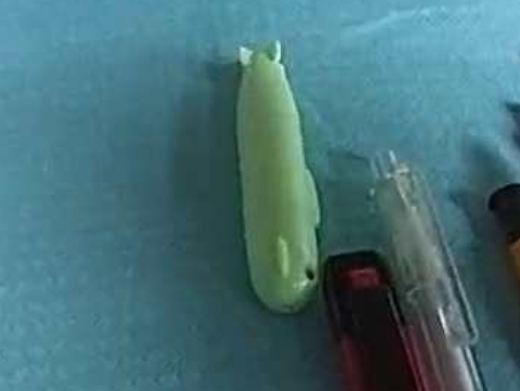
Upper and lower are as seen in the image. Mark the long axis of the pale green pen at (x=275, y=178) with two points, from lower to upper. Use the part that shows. (x=289, y=312) and (x=261, y=44)
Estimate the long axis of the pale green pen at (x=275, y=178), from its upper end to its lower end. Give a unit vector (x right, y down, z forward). (0.07, 0.78, -0.62)
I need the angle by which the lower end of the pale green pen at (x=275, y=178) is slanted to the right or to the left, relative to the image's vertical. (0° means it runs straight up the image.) To the right by 6 degrees
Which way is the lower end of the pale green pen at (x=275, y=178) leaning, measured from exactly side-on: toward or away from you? Toward me
